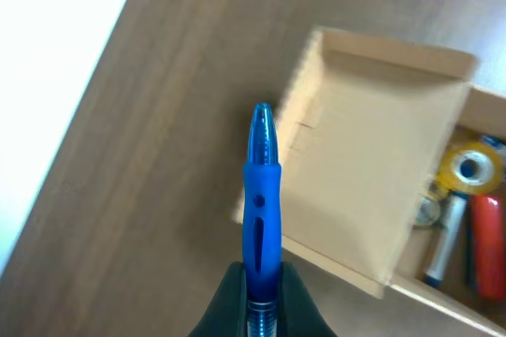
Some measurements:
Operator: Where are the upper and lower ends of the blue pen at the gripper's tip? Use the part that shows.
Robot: (263, 103) and (261, 336)
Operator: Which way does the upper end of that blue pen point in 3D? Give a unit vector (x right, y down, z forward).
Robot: x=0.01, y=-1.00, z=0.04
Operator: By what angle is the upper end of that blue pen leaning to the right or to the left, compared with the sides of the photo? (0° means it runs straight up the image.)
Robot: 0°.
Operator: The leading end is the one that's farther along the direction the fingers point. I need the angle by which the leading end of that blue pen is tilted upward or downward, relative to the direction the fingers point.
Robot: 62° up.
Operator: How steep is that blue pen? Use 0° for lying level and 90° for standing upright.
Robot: 2°.
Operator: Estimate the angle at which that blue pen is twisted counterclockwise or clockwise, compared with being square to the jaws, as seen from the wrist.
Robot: 0°.
